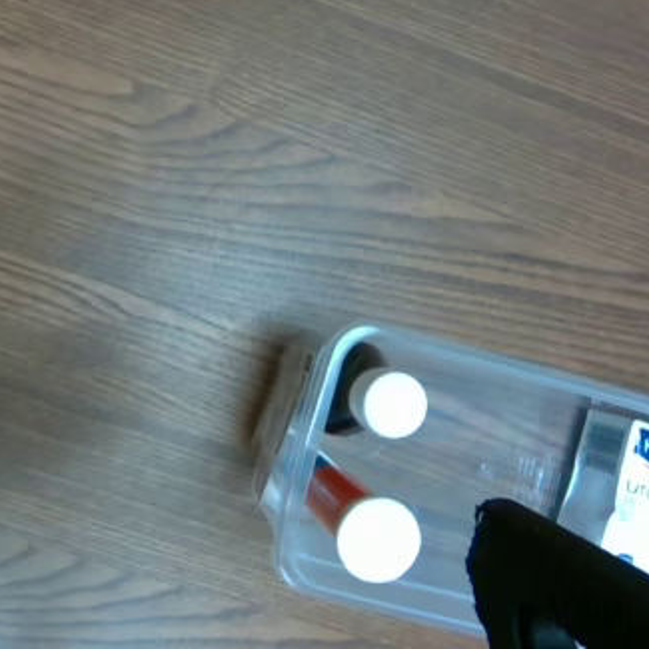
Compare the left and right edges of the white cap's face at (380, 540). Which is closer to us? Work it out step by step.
Normal (right, down, forward): [0.28, 0.06, -0.96]
Result: left
